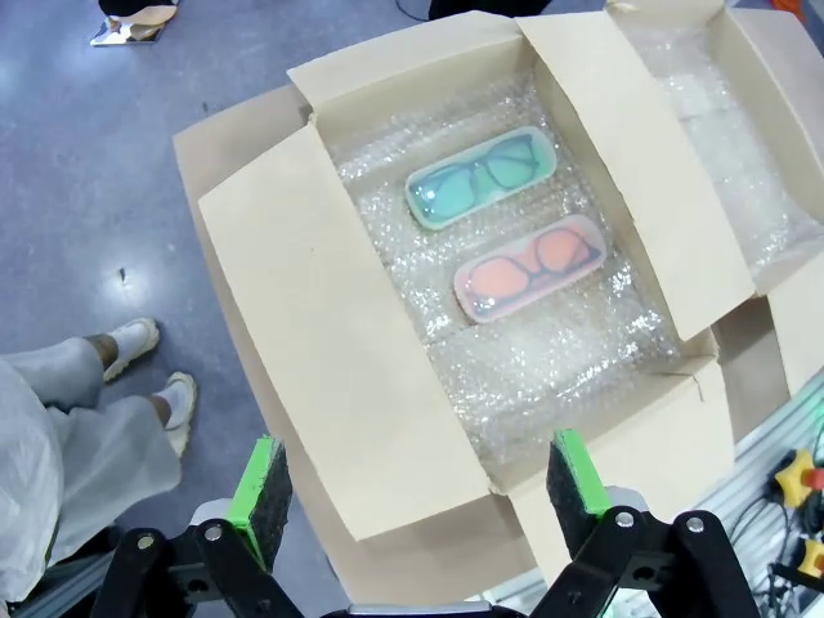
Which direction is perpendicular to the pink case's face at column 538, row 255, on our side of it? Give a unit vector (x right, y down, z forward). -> x=0.04, y=0.00, z=-1.00
